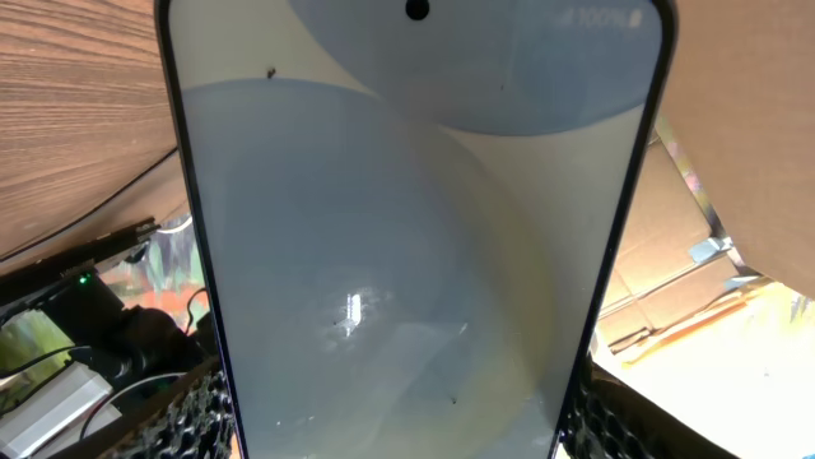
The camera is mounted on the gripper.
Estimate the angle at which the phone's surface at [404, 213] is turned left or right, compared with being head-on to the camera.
1° left.
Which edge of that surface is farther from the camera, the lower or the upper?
The lower edge.
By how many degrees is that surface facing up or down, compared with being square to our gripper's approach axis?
3° up.
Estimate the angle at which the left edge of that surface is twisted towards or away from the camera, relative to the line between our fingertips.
0°.
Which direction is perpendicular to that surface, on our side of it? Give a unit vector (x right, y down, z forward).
[0.00, 0.40, -0.92]
